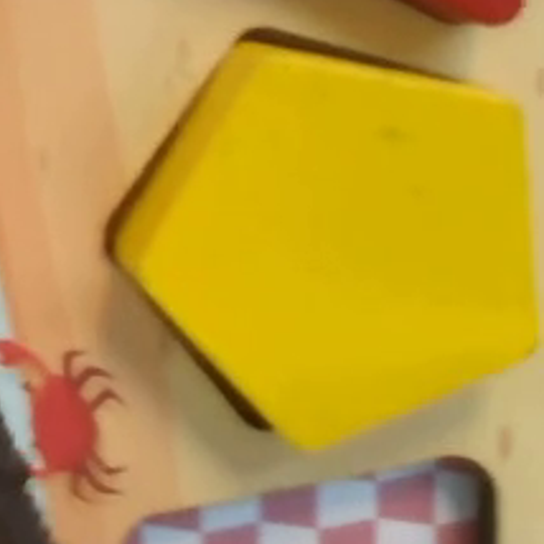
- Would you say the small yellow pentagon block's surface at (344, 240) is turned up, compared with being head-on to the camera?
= No
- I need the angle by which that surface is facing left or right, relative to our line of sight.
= 16 deg right
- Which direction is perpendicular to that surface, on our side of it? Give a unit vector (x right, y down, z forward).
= [0.24, 0.24, -0.94]
